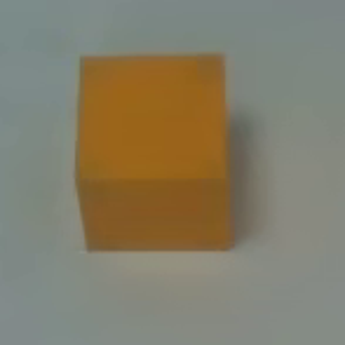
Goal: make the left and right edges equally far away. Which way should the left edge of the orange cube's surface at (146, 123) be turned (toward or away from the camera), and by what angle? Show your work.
Normal (right, down, forward): x=-0.03, y=-0.55, z=-0.83
Result: turn it toward the camera by 3 degrees
